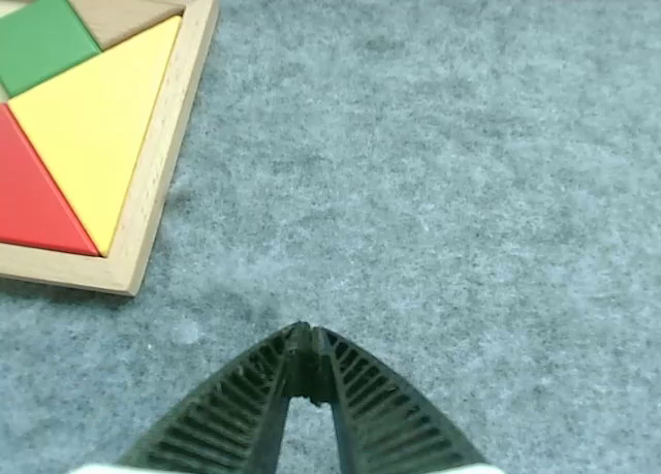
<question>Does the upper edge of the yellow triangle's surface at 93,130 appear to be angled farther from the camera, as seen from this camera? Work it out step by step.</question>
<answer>Normal (right, down, forward): [0.04, -0.32, -0.95]
Result: yes</answer>
